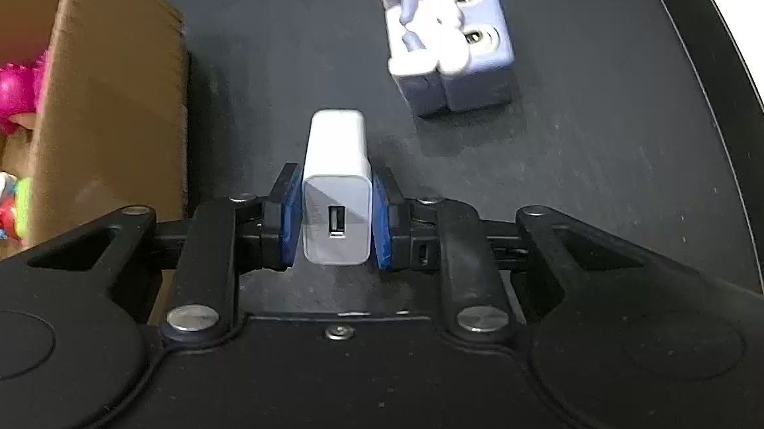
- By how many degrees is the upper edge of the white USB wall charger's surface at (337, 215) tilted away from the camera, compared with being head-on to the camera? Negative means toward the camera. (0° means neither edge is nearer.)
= -29
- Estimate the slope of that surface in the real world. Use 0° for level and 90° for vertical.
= 43 deg.
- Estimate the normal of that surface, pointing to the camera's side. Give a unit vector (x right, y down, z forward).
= x=0.07, y=0.48, z=-0.88
